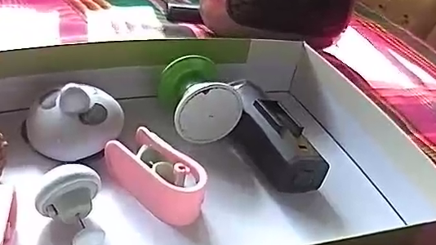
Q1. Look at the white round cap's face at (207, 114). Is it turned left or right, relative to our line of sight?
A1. right

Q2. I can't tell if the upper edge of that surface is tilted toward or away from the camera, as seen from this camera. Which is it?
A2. toward

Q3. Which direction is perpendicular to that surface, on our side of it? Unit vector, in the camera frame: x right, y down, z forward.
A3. [0.40, 0.55, -0.73]

